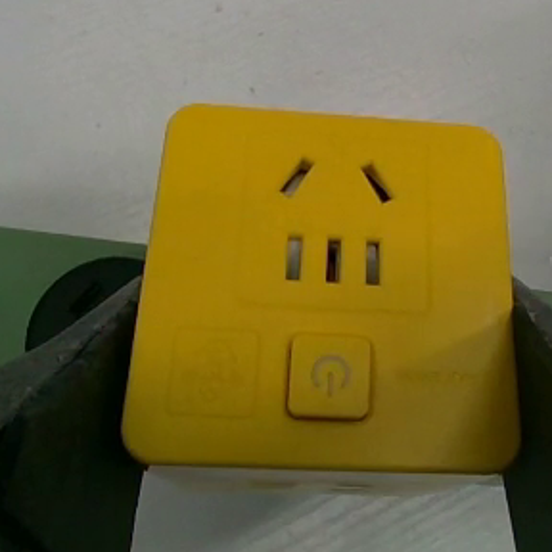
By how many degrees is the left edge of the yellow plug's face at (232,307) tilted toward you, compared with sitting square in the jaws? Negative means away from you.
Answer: 8
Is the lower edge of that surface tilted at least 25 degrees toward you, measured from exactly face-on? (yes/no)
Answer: No.
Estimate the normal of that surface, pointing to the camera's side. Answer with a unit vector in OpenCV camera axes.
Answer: (0.04, -0.30, -0.95)
